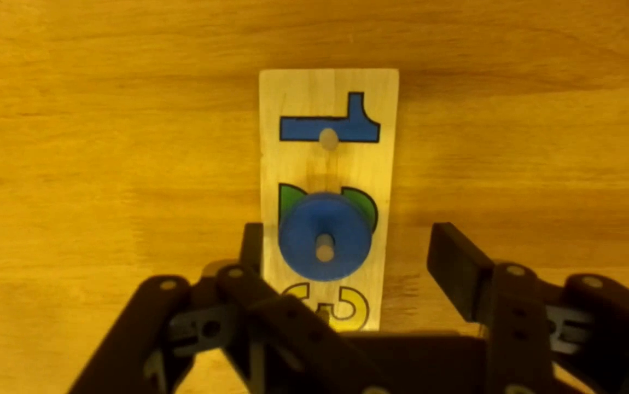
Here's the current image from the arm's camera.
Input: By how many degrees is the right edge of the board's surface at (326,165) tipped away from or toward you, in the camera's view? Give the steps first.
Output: Normal (right, down, forward): [-0.01, 0.27, -0.96]
Result: 1° away
